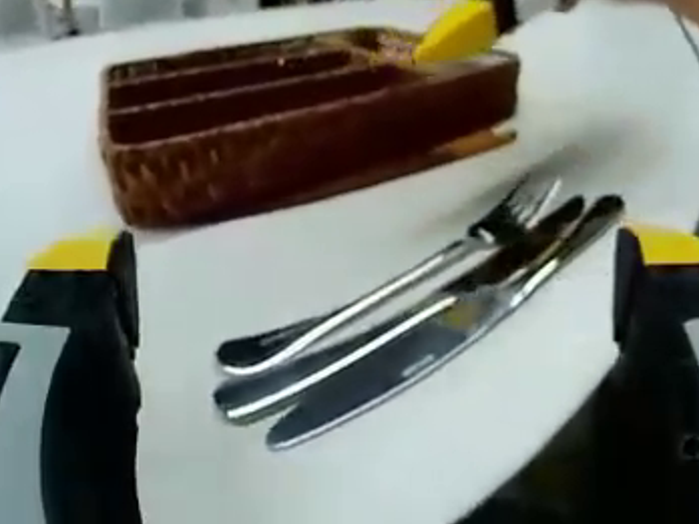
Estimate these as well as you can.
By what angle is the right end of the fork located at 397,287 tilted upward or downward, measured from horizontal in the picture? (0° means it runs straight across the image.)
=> Up by 29°
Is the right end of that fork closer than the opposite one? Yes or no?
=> No
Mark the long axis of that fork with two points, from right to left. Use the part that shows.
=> 559,179 and 221,366
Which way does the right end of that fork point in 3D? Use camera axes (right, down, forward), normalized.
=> (0.82, -0.39, 0.42)
